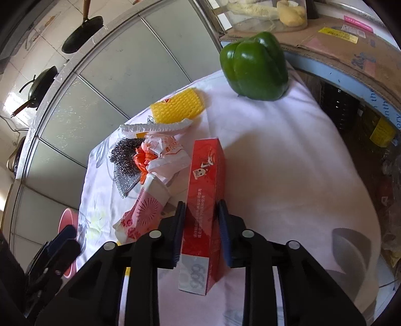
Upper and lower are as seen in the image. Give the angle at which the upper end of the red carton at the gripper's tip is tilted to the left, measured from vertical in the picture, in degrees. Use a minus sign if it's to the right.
-5

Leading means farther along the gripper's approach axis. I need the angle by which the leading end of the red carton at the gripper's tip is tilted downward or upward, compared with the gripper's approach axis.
55 degrees up

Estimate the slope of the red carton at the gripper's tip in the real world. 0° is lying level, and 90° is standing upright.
4 degrees

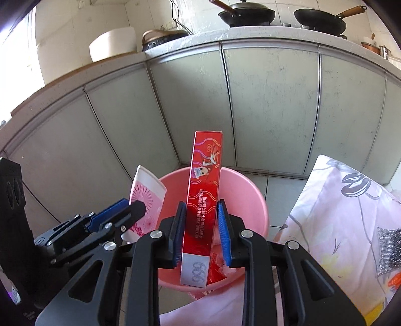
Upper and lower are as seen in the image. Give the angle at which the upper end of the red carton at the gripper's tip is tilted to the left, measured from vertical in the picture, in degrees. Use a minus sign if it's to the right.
-6

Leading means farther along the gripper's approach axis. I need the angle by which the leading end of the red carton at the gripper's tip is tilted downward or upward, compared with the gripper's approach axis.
62 degrees up

